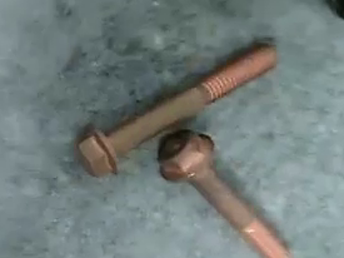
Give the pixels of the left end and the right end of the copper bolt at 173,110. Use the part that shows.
82,163 and 276,50
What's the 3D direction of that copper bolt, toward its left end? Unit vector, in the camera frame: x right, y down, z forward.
(-0.82, 0.49, -0.30)
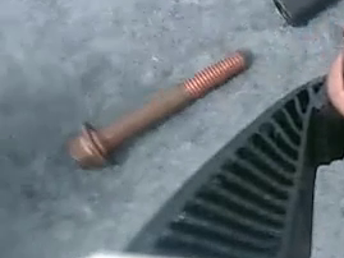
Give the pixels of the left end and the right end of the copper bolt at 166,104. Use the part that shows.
73,160 and 248,55
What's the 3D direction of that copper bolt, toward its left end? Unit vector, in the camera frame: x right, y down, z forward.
(-0.85, 0.53, 0.06)
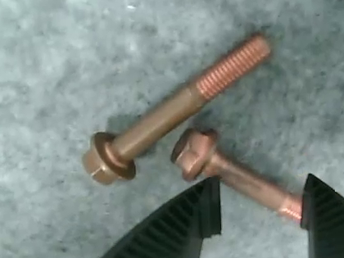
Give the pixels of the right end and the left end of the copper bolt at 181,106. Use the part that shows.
266,41 and 90,174
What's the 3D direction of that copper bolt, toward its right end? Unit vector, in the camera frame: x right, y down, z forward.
(0.75, -0.57, -0.32)
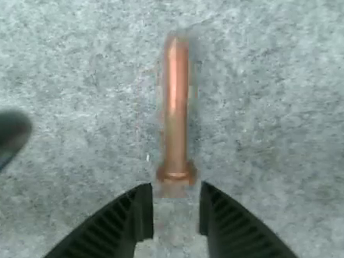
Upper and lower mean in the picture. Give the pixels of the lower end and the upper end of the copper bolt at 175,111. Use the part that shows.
174,184 and 177,35
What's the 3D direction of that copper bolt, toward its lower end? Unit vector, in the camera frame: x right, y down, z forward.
(-0.01, 0.91, 0.41)
